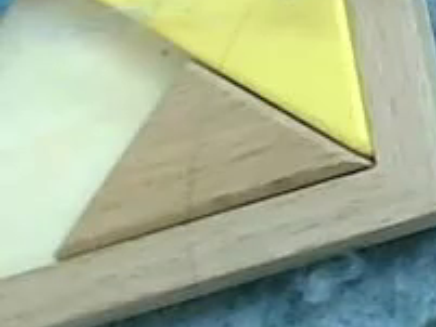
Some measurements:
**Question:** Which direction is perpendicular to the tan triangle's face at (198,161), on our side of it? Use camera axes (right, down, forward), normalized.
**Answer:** [-0.49, -0.15, -0.86]

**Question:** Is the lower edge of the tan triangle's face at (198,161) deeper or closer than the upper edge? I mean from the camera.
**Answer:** Closer

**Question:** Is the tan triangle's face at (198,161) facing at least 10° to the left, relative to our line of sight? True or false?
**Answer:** True

